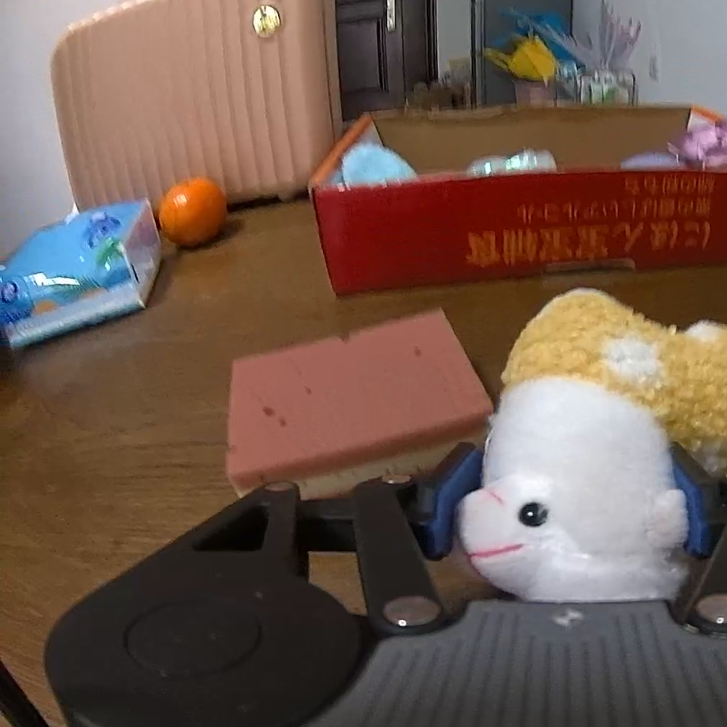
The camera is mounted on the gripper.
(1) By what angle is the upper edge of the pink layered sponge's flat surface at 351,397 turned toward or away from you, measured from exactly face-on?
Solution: away by 50 deg
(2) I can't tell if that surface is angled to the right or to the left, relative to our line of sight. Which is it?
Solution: left
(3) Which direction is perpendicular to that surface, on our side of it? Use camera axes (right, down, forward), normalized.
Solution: (-0.20, -0.78, -0.59)
